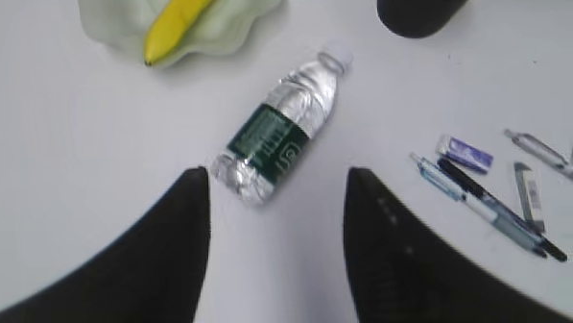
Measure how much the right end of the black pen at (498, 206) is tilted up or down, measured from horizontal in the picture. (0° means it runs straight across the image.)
down by 37°
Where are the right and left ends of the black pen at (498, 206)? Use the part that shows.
(567, 259) and (438, 160)
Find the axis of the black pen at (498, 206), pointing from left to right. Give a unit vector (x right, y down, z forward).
(0.78, 0.63, -0.04)
